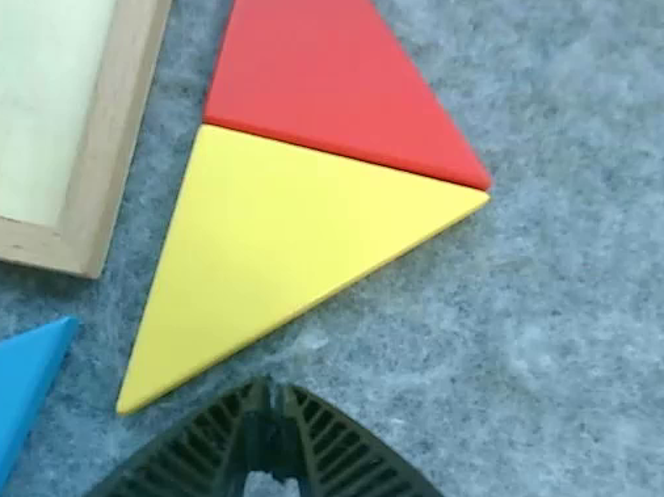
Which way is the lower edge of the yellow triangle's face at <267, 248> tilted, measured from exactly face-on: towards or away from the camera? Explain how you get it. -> Normal (right, down, forward): (0.03, -0.20, -0.98)
Result: Towards.
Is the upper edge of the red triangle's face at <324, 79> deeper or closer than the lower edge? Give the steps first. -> Normal (right, down, forward): (0.04, -0.21, -0.98)
Result: Deeper.
